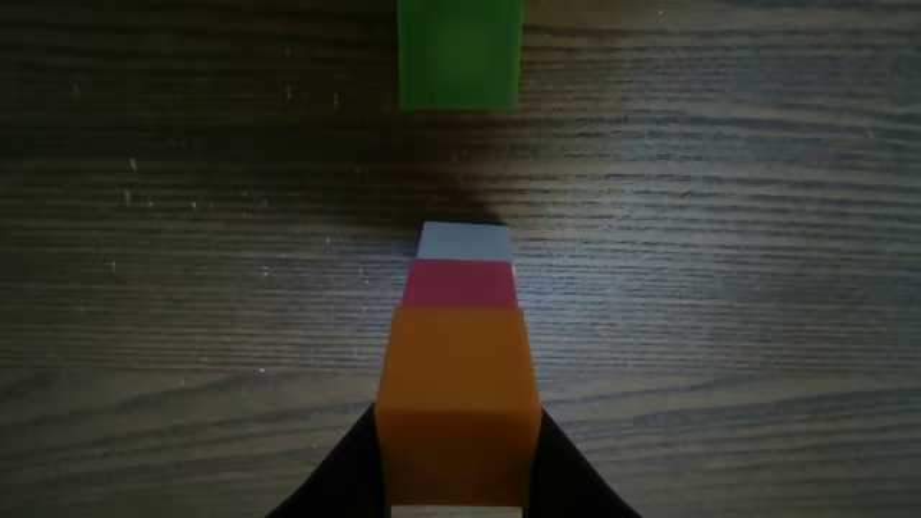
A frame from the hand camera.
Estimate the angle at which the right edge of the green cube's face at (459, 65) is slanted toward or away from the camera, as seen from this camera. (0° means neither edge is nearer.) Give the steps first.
Normal (right, down, forward): [0.01, 0.40, -0.92]
Result: 0 degrees.
